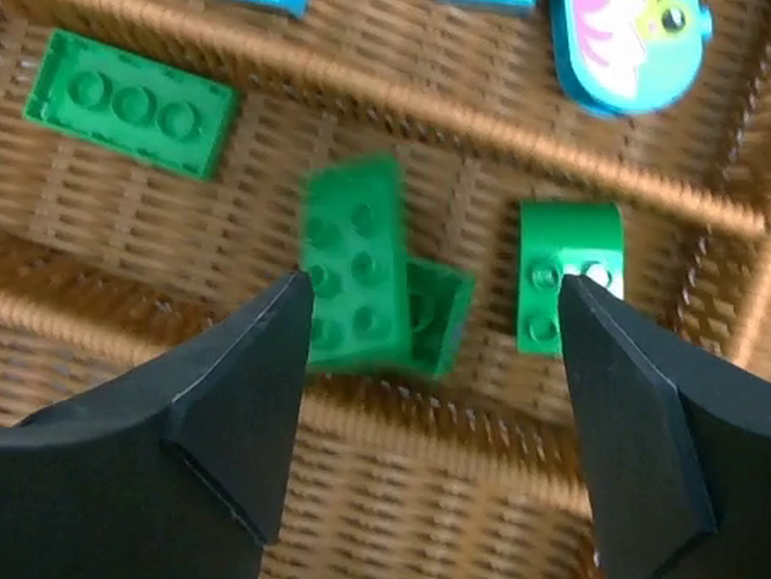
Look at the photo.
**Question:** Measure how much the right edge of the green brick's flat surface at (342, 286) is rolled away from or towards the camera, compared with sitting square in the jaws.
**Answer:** towards by 10 degrees

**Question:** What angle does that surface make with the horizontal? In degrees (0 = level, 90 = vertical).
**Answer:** 15 degrees

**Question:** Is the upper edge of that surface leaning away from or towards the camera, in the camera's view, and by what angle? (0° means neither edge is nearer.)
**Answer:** away by 5 degrees

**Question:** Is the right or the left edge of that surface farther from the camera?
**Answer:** left

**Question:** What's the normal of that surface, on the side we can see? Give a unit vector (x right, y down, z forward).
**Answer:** [-0.25, -0.07, -0.96]

